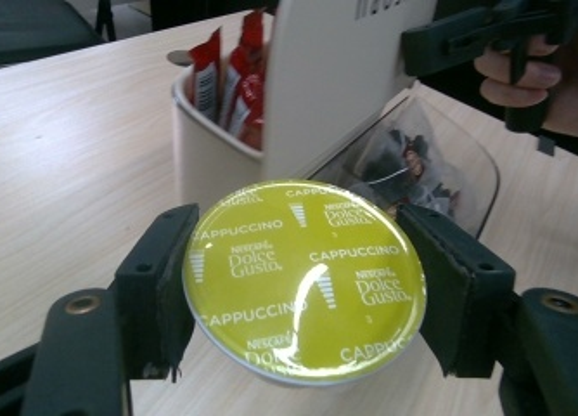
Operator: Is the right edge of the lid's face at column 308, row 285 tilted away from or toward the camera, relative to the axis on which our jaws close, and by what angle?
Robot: 2 degrees away.
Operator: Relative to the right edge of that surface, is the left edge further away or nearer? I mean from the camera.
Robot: Nearer.
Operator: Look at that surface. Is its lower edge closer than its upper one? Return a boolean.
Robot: True
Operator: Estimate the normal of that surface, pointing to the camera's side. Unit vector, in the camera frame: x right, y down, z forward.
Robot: x=0.09, y=-0.60, z=-0.79
